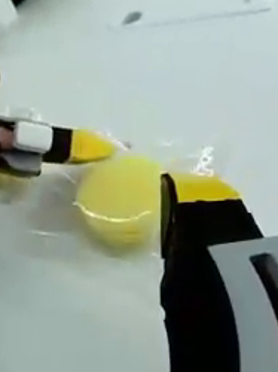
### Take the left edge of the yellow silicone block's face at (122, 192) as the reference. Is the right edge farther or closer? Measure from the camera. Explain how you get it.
Normal (right, down, forward): (-0.30, -0.45, -0.84)
Result: closer

